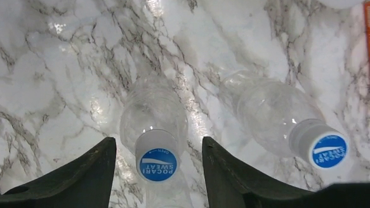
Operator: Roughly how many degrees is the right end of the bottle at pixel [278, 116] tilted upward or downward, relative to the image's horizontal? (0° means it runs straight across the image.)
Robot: 38 deg down
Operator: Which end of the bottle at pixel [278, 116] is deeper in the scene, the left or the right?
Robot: Left
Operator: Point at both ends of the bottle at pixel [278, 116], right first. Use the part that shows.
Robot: [339, 163] and [226, 76]
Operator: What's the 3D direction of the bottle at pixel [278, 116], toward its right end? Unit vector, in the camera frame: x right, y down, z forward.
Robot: (0.20, 0.37, -0.91)
